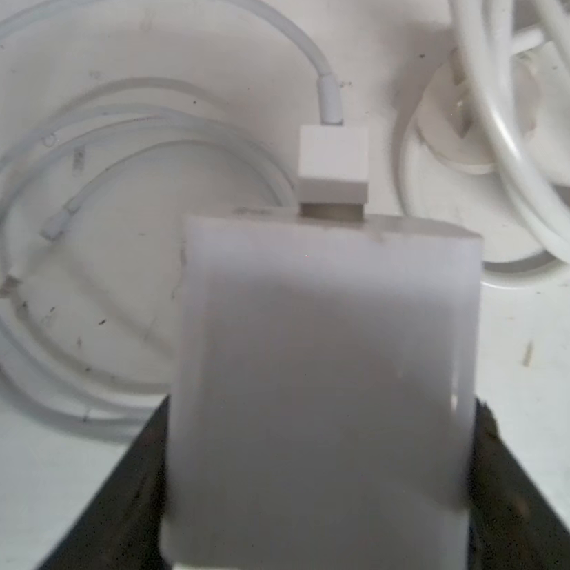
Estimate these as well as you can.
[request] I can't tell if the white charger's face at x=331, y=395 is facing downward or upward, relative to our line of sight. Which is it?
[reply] Down.
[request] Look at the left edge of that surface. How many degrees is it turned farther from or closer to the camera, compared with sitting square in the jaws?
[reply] 1 deg farther.
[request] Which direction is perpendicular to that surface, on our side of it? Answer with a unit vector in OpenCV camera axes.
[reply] x=-0.06, y=0.22, z=-0.97
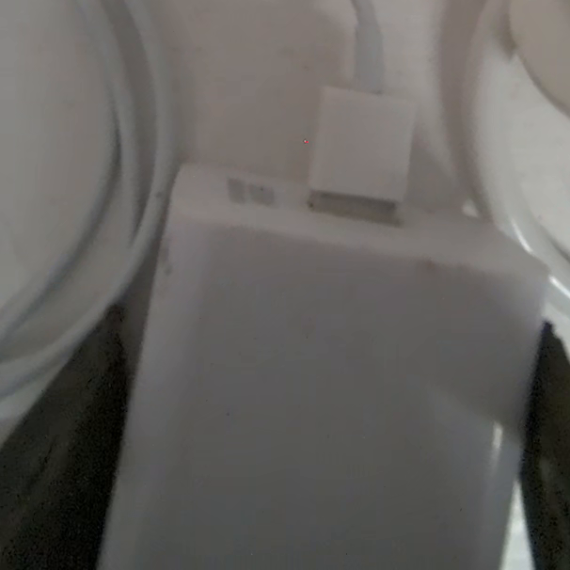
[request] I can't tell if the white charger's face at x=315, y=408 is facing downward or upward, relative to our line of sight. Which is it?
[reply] Down.
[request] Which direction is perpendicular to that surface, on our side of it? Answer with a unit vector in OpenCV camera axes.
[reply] x=0.07, y=0.39, z=-0.92
